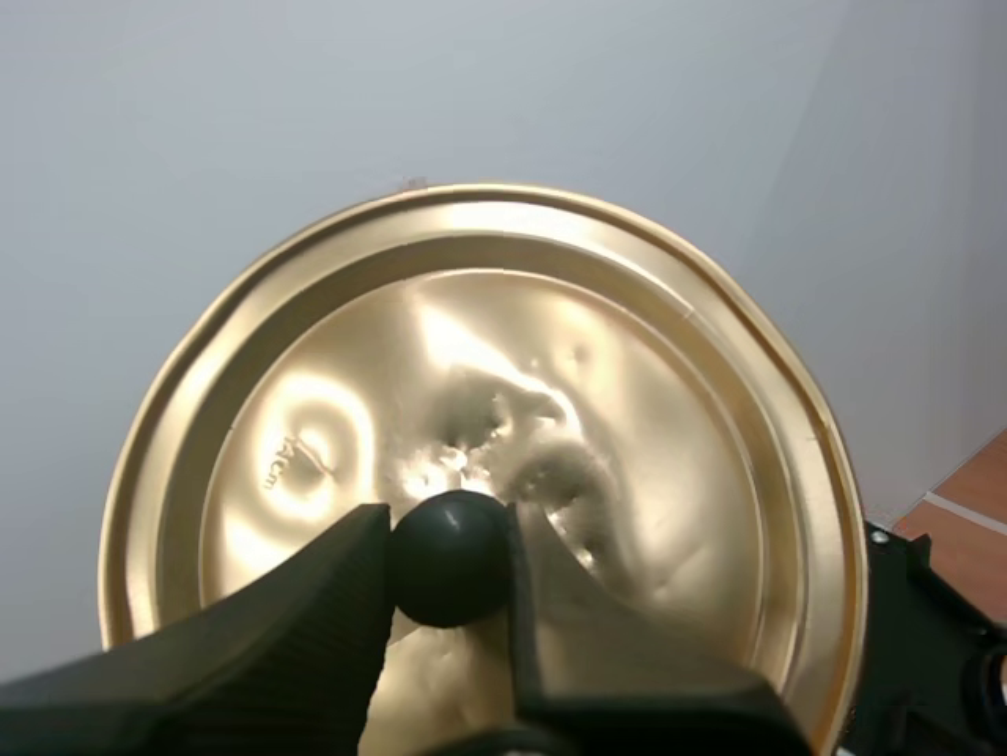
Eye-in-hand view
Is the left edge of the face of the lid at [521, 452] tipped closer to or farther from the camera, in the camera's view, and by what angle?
1° farther from the camera.
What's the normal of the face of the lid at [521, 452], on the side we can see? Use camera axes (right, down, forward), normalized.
x=-0.05, y=-0.17, z=-0.98
